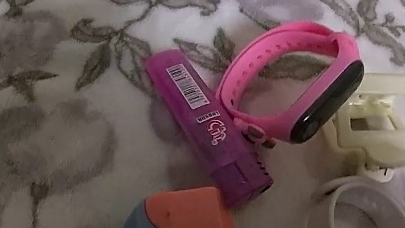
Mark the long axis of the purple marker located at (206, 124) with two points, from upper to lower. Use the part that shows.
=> (157, 51) and (253, 198)
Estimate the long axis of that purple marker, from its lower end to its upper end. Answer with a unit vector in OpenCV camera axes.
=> [-0.51, -0.77, 0.39]
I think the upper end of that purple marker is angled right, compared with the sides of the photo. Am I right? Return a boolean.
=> false
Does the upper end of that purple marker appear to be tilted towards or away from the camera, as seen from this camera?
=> away
